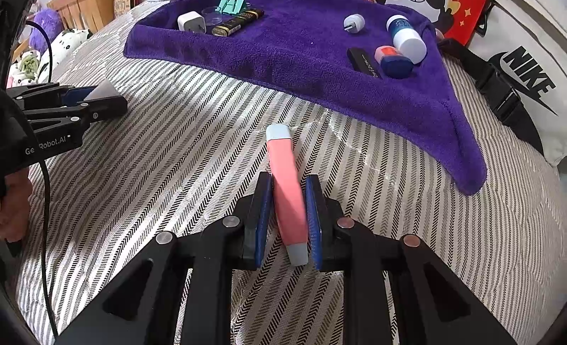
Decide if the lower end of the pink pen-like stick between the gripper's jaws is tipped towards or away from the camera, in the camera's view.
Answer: towards
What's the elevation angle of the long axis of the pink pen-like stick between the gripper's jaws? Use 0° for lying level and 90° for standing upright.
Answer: 4 deg
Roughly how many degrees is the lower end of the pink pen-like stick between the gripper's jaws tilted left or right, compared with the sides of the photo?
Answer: right by 10 deg
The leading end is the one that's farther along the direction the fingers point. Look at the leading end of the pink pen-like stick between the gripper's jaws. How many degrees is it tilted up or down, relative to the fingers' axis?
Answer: up by 40 deg
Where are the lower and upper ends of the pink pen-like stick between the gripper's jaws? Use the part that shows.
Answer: column 300, row 265 and column 276, row 123
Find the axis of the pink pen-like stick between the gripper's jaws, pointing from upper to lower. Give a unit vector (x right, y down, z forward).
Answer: x=0.15, y=0.91, z=-0.38
